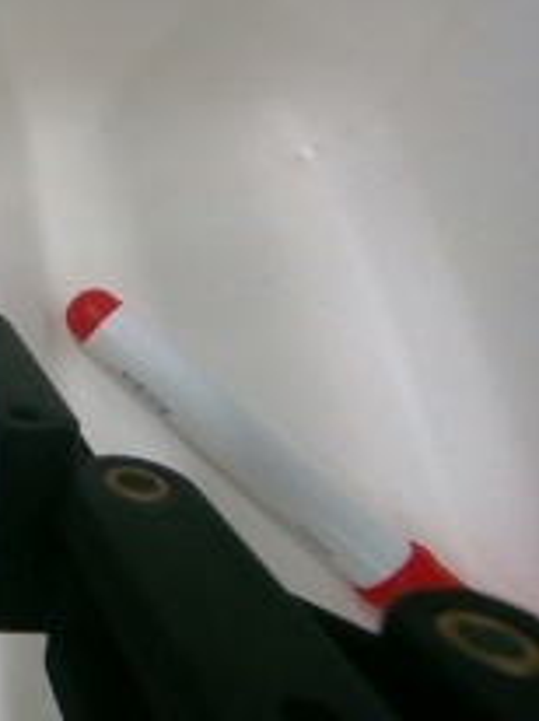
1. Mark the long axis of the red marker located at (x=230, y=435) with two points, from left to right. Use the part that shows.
(x=73, y=301) and (x=433, y=607)
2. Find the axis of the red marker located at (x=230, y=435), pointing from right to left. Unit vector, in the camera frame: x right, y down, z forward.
[-0.72, -0.67, -0.16]
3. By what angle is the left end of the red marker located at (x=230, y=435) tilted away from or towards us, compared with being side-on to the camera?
Towards by 12 deg.
